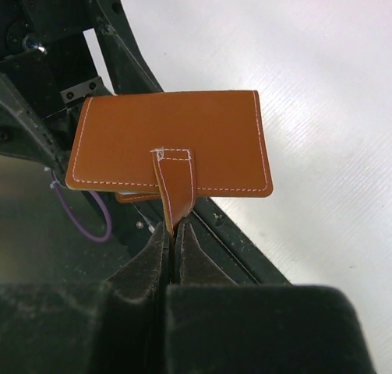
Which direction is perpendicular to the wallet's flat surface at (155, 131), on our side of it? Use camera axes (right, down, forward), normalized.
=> [0.07, -0.52, -0.85]
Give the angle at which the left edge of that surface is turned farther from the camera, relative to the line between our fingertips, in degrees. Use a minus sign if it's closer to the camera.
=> -3
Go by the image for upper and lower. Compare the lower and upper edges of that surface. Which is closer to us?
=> Lower.
